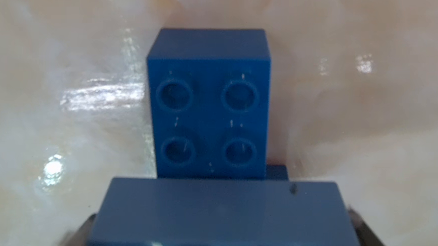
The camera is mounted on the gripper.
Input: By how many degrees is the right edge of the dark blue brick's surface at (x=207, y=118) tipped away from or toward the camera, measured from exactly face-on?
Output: 2° toward the camera
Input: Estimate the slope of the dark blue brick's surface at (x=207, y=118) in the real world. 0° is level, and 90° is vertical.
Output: 5°
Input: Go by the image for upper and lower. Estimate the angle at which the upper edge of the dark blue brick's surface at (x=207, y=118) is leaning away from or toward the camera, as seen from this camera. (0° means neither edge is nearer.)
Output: 29° toward the camera
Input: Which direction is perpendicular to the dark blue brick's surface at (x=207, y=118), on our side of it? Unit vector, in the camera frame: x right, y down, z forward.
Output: x=0.00, y=0.50, z=-0.87
